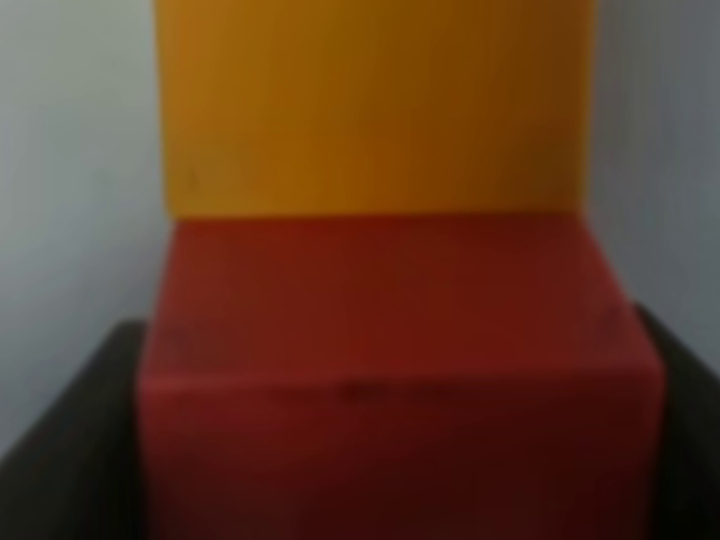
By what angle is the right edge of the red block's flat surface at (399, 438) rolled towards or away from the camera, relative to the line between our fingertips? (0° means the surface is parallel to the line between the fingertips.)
0°.
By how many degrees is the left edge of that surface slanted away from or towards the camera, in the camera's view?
Towards by 6°.
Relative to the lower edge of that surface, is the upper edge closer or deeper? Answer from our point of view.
Closer.
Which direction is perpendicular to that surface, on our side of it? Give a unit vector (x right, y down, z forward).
[0.06, 0.44, -0.90]
